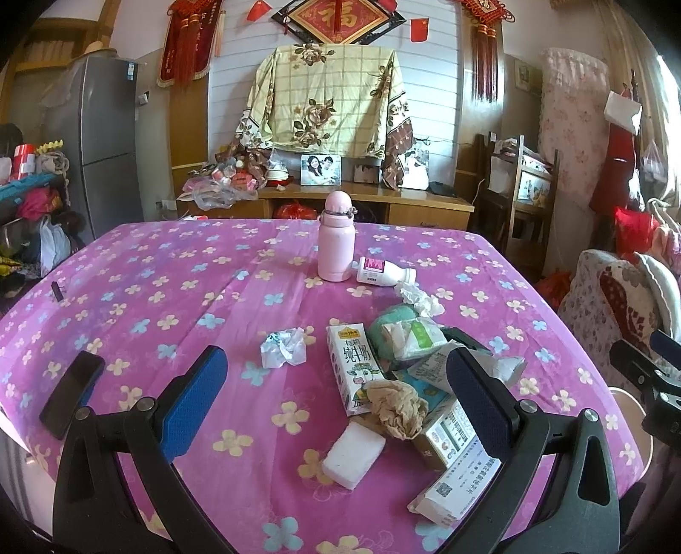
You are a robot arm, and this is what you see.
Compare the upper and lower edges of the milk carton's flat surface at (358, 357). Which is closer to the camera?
the lower edge
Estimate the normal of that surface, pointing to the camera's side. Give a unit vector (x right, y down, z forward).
x=0.05, y=-0.86, z=-0.50
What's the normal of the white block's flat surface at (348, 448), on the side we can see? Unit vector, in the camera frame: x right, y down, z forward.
x=0.08, y=-0.85, z=-0.52
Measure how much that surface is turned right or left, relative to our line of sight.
right by 7 degrees
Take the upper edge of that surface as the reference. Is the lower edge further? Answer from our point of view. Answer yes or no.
no
